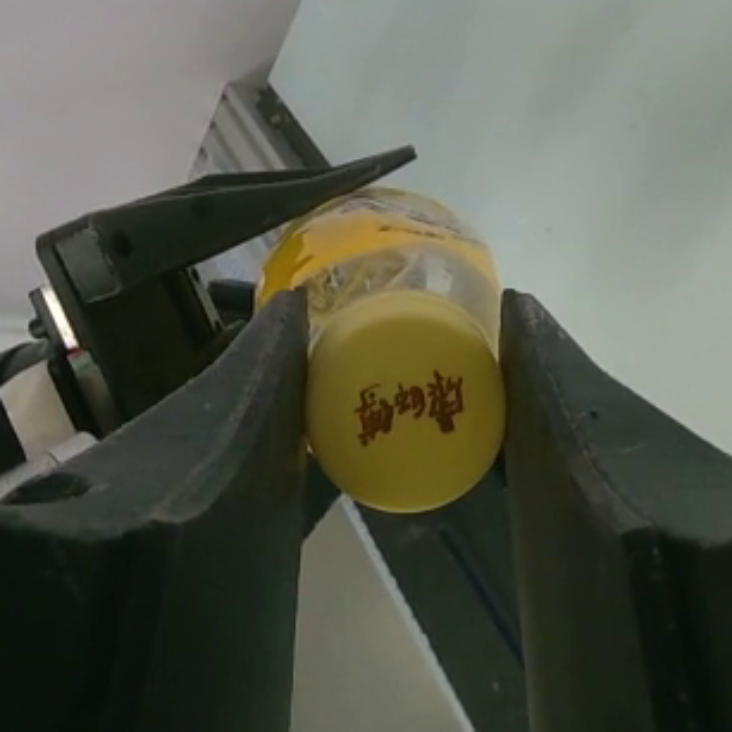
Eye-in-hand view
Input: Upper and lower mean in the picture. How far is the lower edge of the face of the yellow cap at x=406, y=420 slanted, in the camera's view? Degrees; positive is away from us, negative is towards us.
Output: 12
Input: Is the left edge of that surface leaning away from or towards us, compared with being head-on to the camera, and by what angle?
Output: 3° towards us
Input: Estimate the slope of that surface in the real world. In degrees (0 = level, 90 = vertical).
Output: 54°
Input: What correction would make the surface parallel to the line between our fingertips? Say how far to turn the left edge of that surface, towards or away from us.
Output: Turn it 4° away from us
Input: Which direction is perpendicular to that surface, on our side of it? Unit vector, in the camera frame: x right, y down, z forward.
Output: x=0.01, y=0.14, z=-0.99
